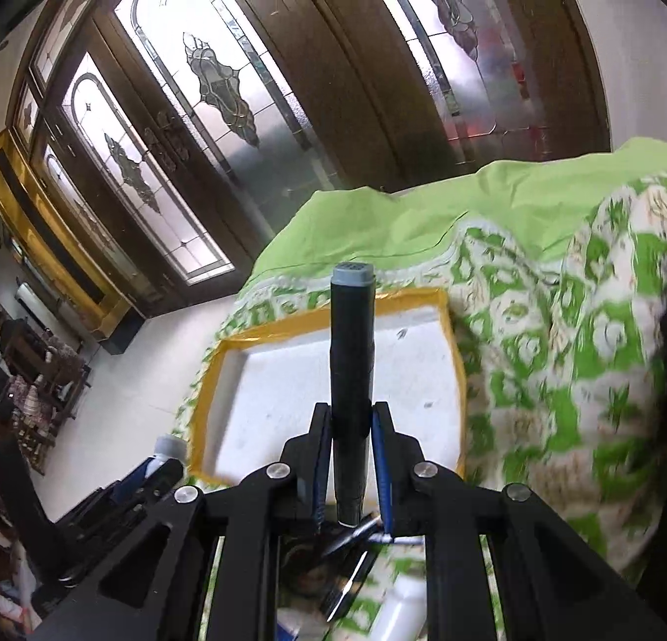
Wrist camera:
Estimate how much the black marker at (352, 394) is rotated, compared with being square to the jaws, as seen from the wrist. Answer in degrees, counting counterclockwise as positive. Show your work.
Ends: lower (348, 524); upper (355, 262)
Axis, upper to lower (right, down, forward): x=0.00, y=0.94, z=0.35
Fingers: x=0.06, y=-0.22, z=0.97
Result: -1

